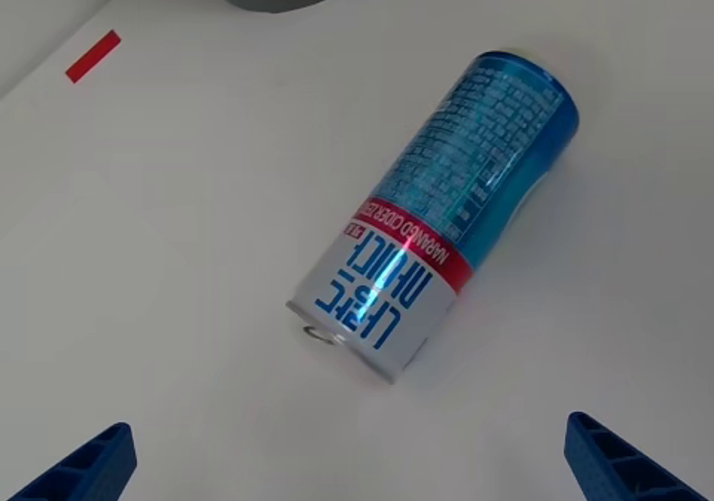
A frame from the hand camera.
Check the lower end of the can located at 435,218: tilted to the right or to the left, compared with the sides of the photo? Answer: left
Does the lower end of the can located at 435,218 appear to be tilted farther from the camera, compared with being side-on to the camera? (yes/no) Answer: no
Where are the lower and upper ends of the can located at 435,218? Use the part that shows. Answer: 338,356 and 541,68
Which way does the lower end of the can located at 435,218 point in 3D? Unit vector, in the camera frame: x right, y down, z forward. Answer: x=-0.58, y=0.80, z=-0.16
